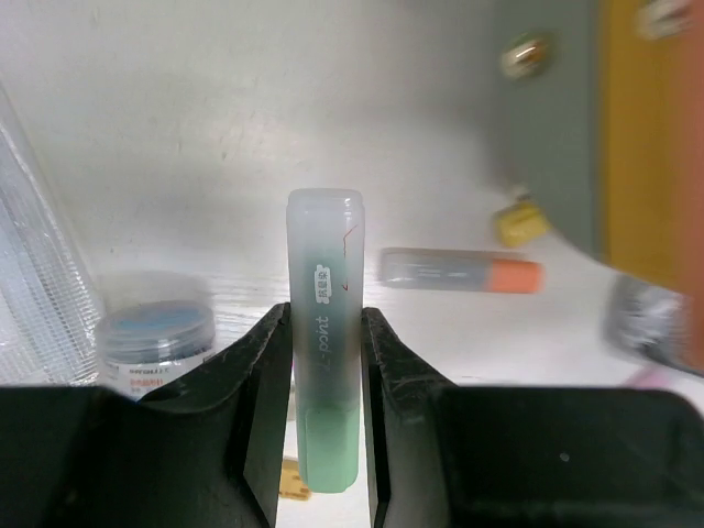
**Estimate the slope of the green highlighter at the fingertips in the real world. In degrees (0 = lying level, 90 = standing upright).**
7 degrees

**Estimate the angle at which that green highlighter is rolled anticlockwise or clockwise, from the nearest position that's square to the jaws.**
0 degrees

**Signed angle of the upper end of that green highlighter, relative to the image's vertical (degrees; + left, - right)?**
1

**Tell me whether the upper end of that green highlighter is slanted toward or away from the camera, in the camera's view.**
Toward

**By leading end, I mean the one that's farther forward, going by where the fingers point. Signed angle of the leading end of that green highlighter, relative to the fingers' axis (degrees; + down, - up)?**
-59

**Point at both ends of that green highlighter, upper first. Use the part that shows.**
(324, 188) and (329, 493)

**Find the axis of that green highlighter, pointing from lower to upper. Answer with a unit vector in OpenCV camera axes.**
x=0.01, y=-0.94, z=-0.33

